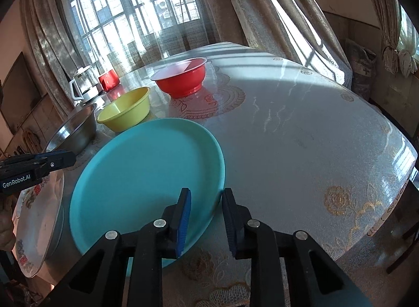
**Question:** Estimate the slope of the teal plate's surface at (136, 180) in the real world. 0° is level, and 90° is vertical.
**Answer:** 0°.

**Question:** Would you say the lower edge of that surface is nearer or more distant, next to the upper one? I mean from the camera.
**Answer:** Nearer.

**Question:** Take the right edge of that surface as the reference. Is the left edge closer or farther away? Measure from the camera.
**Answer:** Farther away.

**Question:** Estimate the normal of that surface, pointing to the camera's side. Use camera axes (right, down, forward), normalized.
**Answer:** (-0.21, -0.67, -0.71)

